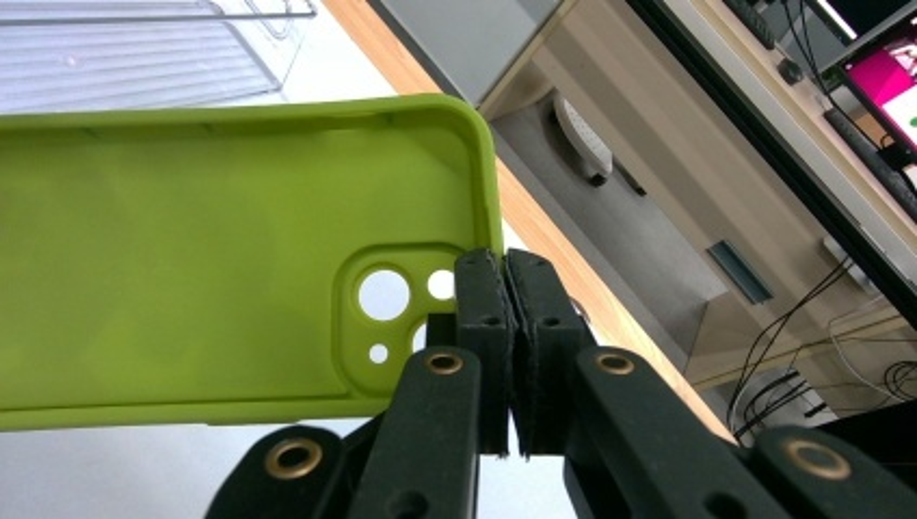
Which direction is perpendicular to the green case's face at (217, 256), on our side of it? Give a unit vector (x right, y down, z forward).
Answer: x=0.02, y=-0.17, z=-0.99
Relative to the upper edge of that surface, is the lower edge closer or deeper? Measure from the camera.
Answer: Closer
